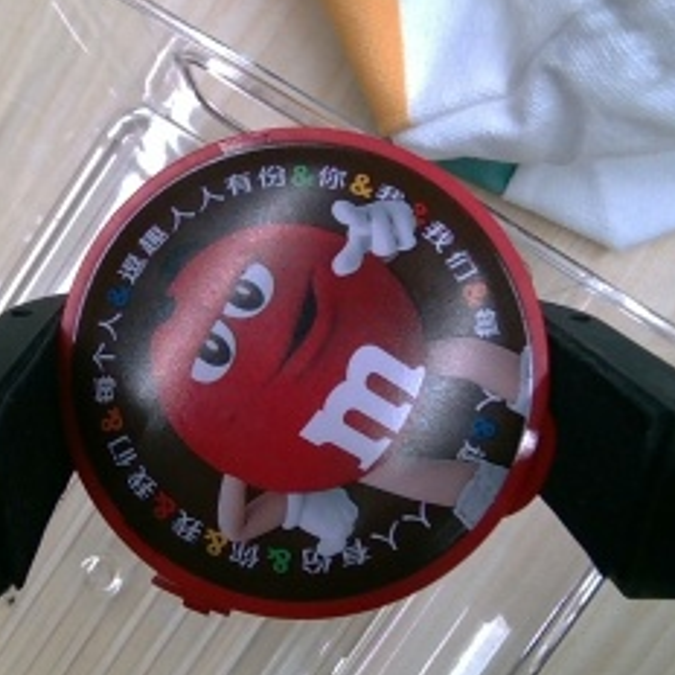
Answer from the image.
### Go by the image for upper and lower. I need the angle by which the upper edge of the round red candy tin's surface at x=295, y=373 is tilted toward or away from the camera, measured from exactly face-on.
toward the camera by 4°

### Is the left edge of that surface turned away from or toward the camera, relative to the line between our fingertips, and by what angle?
away from the camera by 5°

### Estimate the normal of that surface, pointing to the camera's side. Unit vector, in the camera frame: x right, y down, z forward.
[0.04, 0.00, -1.00]

